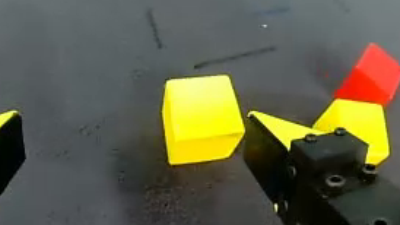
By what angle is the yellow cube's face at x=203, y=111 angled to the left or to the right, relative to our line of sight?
right by 11 degrees
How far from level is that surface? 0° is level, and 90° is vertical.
1 degree
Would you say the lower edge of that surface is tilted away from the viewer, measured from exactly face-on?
no
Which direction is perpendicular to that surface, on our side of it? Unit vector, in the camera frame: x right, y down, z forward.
[0.16, -0.48, -0.87]
